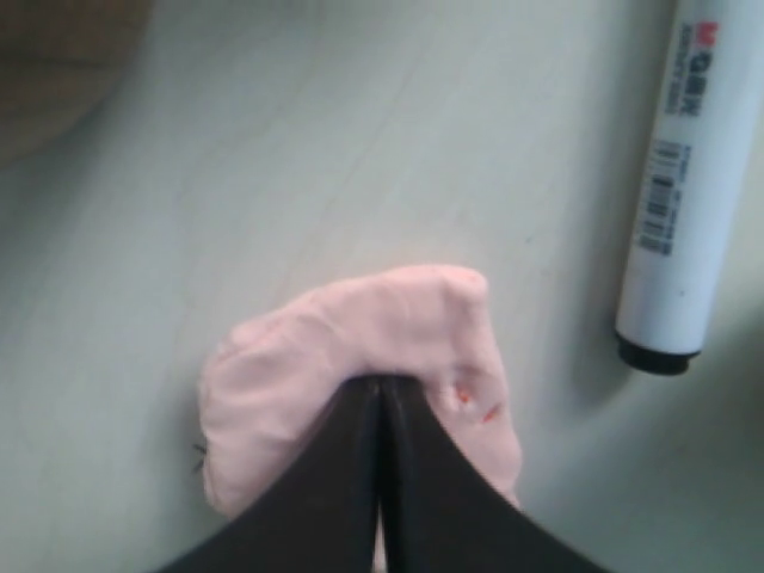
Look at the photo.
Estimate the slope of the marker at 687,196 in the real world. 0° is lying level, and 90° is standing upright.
2 degrees

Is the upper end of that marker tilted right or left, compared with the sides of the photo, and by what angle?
10 degrees right

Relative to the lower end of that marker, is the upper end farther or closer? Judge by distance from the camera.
closer

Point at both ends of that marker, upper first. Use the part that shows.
722,0 and 655,373

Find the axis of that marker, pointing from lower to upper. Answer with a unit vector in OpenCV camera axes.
x=0.01, y=-0.93, z=-0.37

